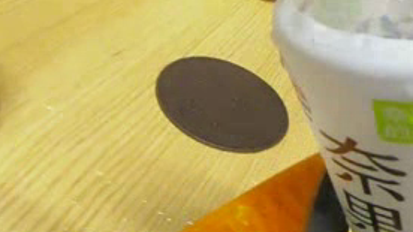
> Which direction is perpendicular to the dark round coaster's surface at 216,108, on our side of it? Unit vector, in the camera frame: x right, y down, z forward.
x=0.22, y=-0.62, z=-0.75
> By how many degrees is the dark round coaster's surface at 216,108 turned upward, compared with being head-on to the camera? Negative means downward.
41
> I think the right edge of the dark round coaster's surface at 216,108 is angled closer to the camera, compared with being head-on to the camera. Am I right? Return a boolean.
false
